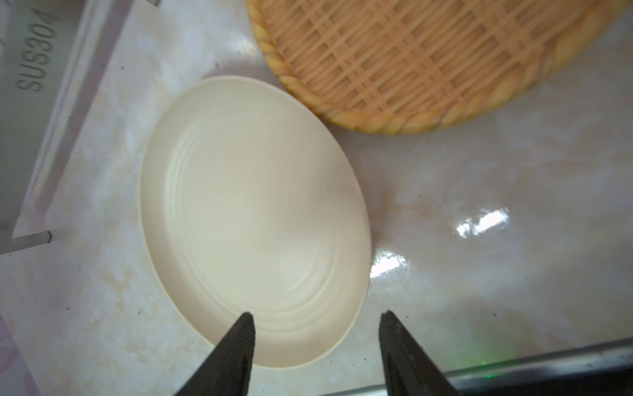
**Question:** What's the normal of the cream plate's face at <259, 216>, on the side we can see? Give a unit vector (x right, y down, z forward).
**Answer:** (-0.36, 0.19, -0.91)

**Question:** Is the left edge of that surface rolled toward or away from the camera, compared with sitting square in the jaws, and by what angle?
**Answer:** Away by 22 degrees

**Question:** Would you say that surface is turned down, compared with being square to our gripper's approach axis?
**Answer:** No

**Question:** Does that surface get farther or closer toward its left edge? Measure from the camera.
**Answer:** Farther

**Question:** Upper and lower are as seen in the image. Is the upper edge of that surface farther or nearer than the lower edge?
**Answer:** Nearer

